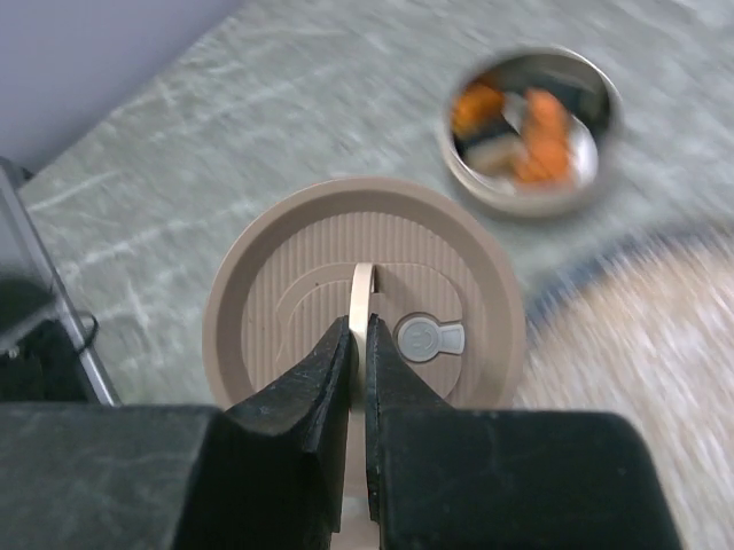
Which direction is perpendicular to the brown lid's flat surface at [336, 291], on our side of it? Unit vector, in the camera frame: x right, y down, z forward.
(-0.07, -0.06, -1.00)
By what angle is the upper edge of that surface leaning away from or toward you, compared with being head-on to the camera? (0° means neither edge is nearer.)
Away by 1 degree.
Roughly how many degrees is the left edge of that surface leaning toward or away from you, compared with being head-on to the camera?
Away by 8 degrees.
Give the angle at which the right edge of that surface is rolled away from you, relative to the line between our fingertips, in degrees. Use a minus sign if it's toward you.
-2
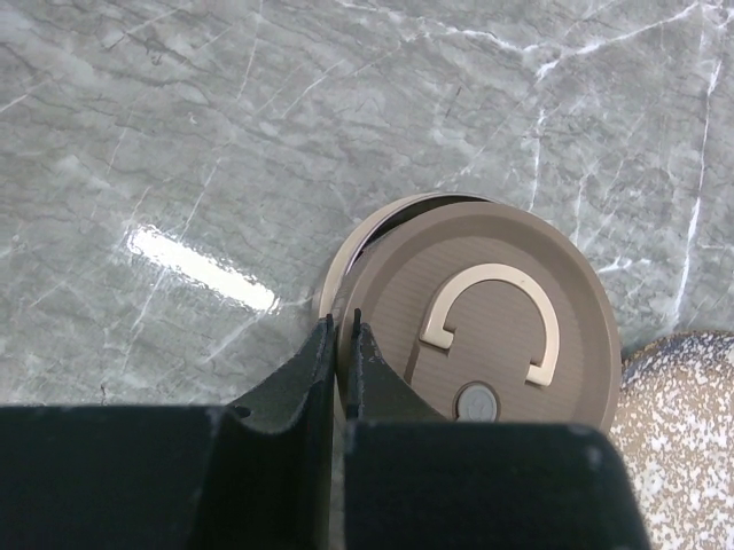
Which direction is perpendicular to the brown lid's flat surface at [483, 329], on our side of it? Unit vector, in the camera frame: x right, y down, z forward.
(0.28, -0.16, -0.95)
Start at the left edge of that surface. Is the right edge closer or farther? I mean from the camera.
Farther.
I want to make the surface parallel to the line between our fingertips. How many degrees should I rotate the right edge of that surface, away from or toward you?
Turn it toward me by 17 degrees.
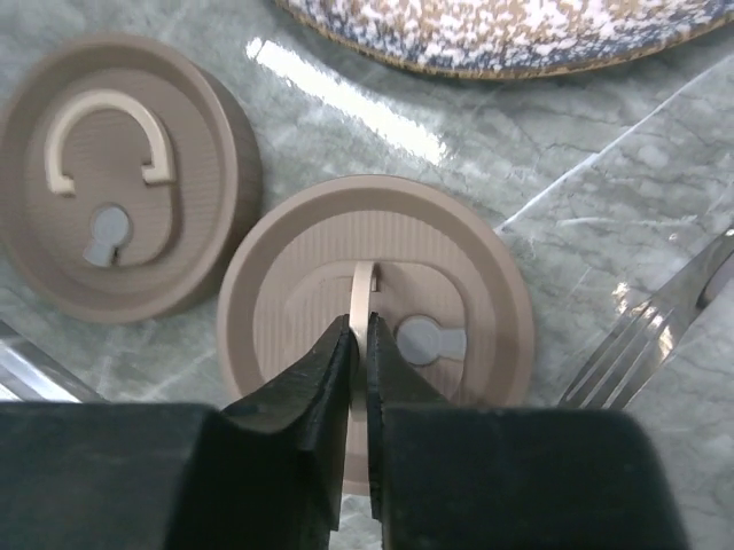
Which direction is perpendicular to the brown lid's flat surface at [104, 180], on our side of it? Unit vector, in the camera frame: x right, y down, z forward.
(-0.23, 0.04, -0.97)
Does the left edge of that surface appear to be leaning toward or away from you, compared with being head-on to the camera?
Away.
